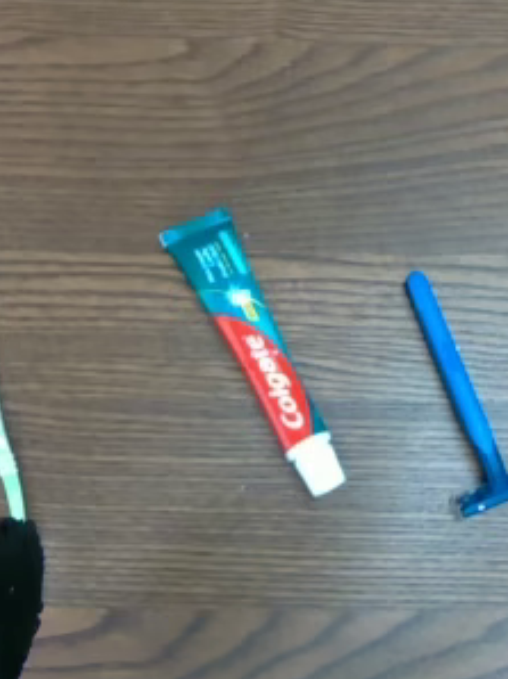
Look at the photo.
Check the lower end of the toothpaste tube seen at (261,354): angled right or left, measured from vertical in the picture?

right

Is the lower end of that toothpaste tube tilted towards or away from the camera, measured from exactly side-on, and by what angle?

towards by 20°

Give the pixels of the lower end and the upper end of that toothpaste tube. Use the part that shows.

(332,488) and (189,219)

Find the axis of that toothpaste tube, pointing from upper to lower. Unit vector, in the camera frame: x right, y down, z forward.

[0.44, 0.83, -0.35]

